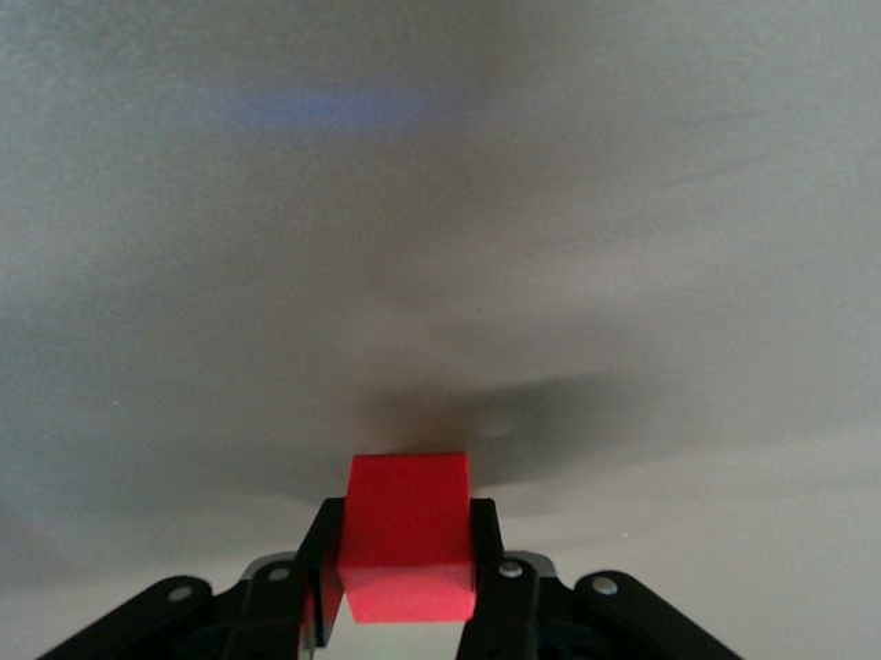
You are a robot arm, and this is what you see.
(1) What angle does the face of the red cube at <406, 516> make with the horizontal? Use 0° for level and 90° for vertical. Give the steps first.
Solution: Normal (right, down, forward): [-0.03, -0.77, -0.64]
Up: [0.00, 0.62, -0.78]
Result: 89°
